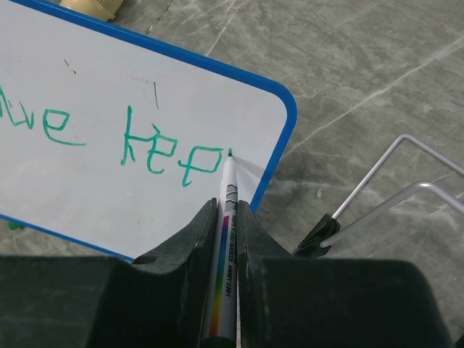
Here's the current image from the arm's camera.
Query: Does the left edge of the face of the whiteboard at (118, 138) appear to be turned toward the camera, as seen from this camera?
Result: Nope.
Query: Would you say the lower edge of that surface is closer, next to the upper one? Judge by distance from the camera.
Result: Nope.
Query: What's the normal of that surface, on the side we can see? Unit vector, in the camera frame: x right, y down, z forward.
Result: [-0.18, 0.53, -0.83]
